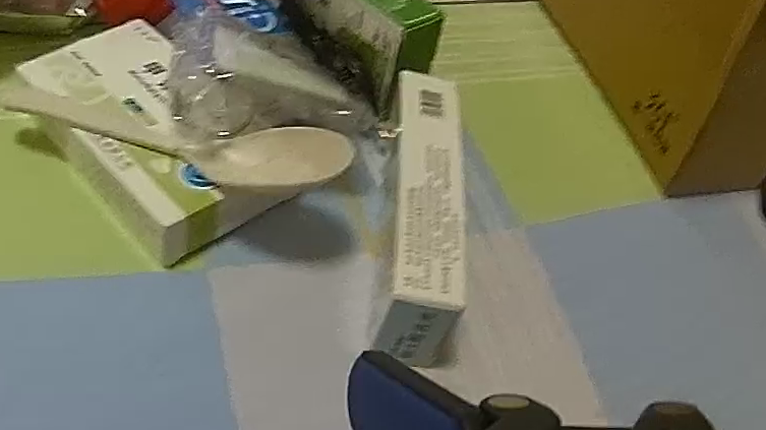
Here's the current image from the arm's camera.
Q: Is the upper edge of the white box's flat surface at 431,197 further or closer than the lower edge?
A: Further
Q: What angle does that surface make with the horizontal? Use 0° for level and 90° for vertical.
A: 2 deg
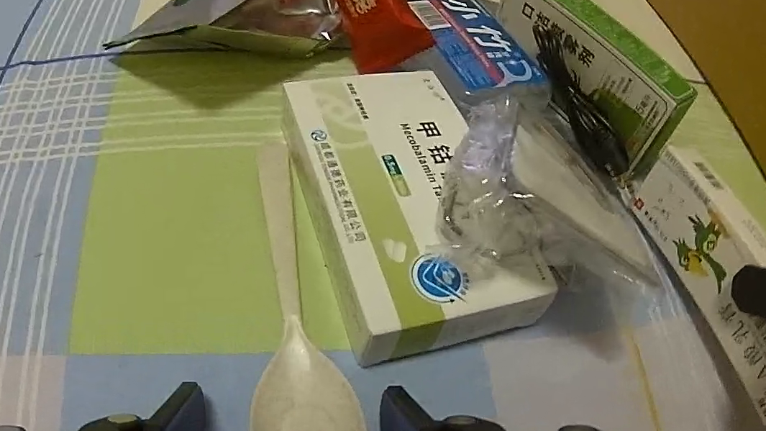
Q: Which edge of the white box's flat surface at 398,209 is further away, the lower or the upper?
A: The upper edge
